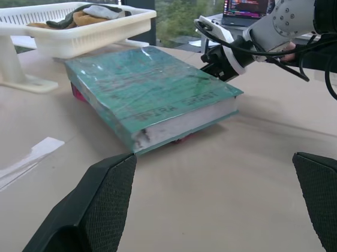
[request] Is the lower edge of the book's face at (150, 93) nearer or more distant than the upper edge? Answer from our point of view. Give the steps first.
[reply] Normal (right, down, forward): (0.00, -0.83, -0.56)
Result: nearer
